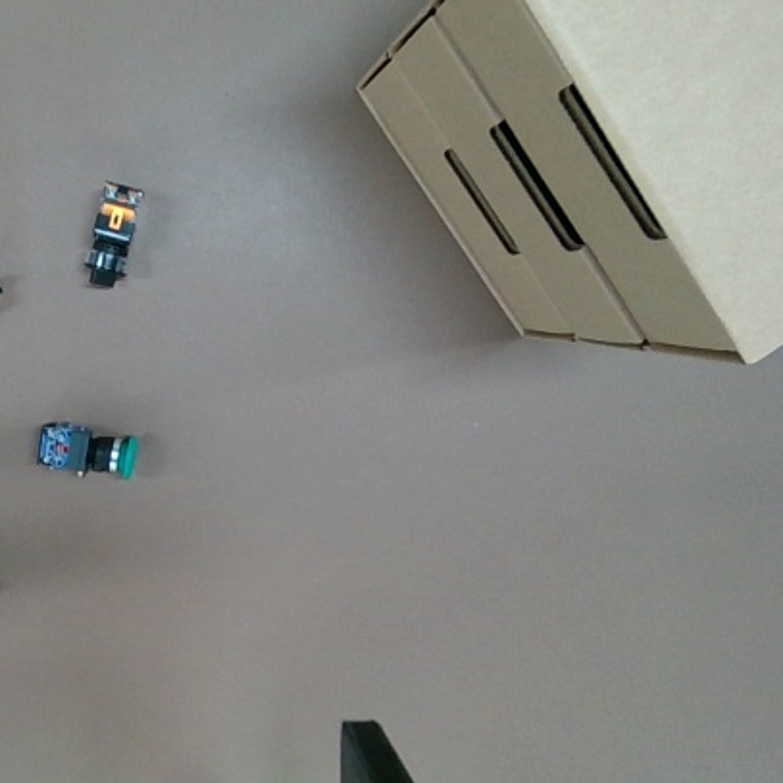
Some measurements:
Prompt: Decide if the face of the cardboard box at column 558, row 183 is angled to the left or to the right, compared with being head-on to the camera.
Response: Left

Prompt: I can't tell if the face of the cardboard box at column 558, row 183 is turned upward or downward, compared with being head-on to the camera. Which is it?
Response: Down

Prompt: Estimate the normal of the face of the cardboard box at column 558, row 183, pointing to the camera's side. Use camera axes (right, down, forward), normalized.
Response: x=-0.78, y=0.60, z=-0.14

